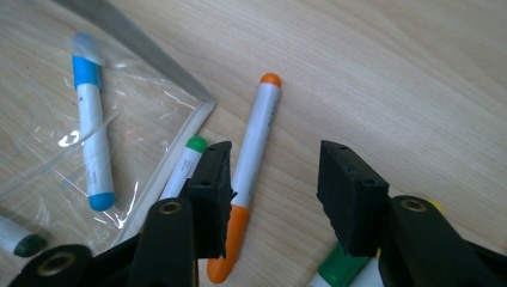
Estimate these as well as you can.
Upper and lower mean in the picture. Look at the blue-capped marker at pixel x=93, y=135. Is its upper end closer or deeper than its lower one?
deeper
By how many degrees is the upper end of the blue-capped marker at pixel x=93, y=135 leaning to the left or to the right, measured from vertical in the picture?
to the left by 7 degrees
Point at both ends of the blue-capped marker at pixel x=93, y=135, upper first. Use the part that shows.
x=83, y=56 and x=103, y=210
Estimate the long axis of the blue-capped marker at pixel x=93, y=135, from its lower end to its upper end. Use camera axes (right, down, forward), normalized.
x=-0.27, y=-0.94, z=0.23
